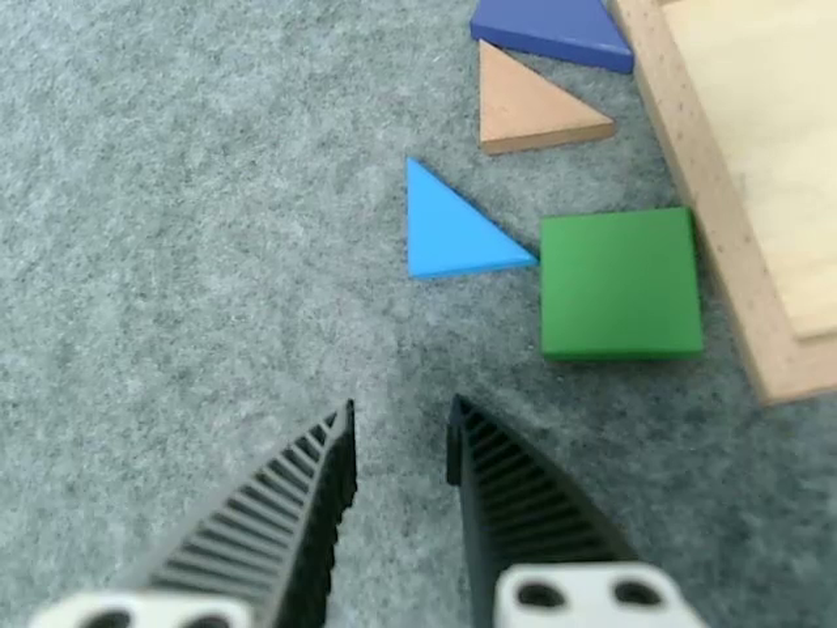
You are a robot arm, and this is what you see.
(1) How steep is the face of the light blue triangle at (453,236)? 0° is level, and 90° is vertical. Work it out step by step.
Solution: Normal (right, down, forward): [-0.22, -0.23, -0.95]
Up: [-0.26, -0.23, -0.94]
Result: 2°.
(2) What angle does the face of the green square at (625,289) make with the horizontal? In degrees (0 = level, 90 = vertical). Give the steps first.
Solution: Normal (right, down, forward): [-0.25, -0.25, -0.94]
Up: [-0.26, -0.23, -0.94]
Result: 1°.
